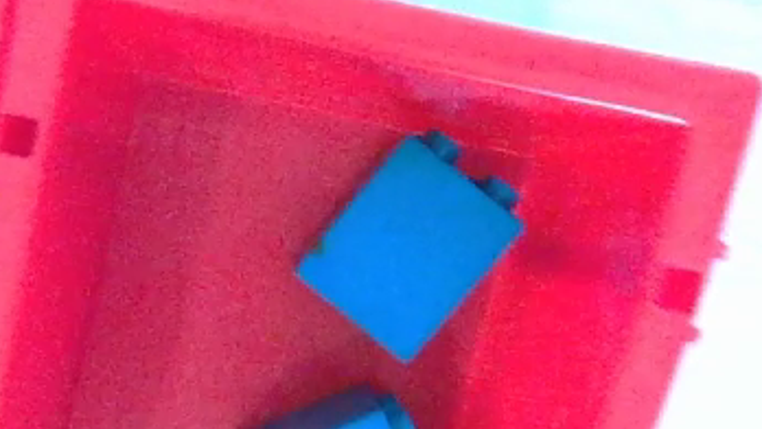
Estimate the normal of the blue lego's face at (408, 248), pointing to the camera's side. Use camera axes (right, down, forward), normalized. [0.13, 0.00, -0.99]
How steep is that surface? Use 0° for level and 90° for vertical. 1 degree
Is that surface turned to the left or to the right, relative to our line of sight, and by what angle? 9 degrees to the right
